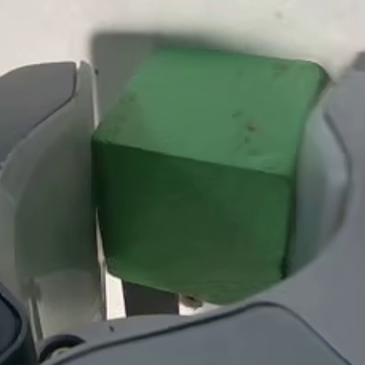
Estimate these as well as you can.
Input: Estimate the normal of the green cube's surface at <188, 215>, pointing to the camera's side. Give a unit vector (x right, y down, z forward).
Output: (-0.28, 0.45, -0.85)
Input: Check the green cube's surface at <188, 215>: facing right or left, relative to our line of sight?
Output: Left.
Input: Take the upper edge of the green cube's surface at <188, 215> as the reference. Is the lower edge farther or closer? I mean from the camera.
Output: Farther.
